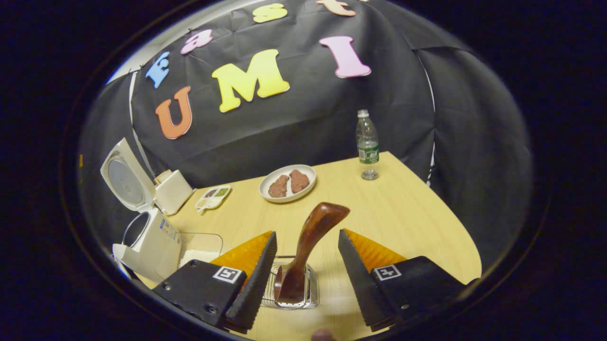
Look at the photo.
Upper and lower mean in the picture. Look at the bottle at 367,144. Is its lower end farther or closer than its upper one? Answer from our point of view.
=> Farther
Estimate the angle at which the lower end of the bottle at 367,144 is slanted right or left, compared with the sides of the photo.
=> 6 deg right
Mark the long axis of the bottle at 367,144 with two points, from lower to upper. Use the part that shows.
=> 370,179 and 362,109
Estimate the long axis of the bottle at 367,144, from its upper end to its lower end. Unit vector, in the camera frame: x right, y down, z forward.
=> [0.21, 0.91, 0.35]
